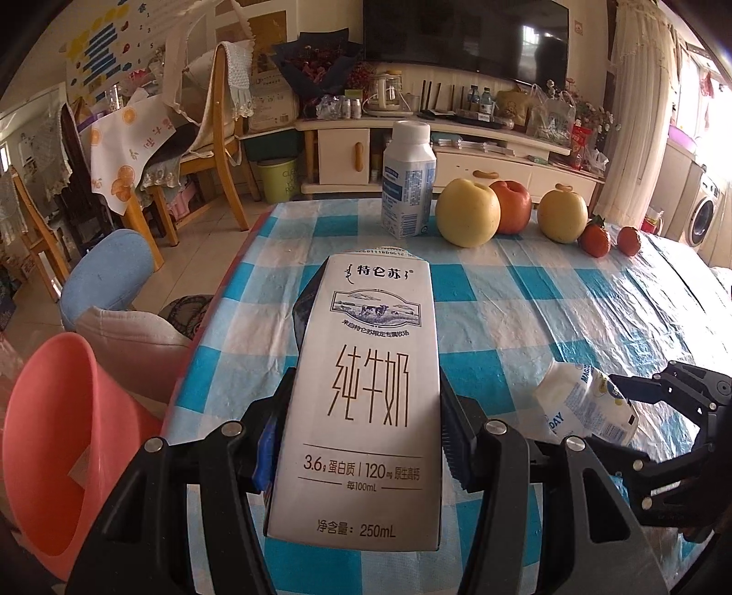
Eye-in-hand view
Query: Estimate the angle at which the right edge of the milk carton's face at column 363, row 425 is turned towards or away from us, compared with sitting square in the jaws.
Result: Away by 8°
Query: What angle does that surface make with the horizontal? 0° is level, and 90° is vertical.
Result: 11°
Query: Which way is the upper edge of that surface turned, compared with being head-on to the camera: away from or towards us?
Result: Away
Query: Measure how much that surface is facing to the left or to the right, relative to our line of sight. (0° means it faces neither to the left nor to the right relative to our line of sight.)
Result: Right by 8°
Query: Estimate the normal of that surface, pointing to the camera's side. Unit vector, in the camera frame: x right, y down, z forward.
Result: x=0.14, y=-0.63, z=-0.76
